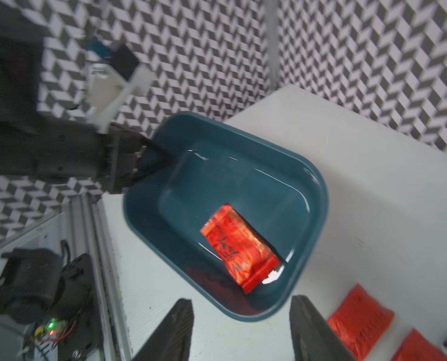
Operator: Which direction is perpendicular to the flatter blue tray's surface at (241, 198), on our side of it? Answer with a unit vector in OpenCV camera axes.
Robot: [-0.34, -0.33, -0.88]
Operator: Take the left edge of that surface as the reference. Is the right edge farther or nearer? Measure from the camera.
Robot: nearer
